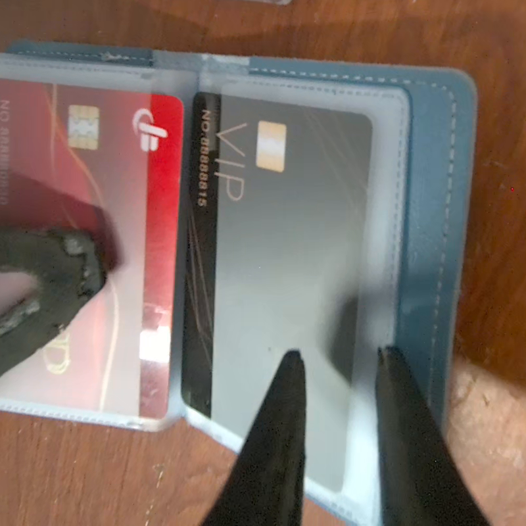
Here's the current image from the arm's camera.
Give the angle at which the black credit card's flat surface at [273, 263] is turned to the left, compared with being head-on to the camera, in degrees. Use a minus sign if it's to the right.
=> 39
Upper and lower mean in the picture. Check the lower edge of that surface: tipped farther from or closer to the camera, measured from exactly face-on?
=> Farther
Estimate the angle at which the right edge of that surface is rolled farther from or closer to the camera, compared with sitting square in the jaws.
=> Closer by 29 degrees
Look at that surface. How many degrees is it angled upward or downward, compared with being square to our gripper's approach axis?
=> Up by 24 degrees
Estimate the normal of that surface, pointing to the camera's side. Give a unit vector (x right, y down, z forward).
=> x=-0.62, y=0.28, z=-0.73
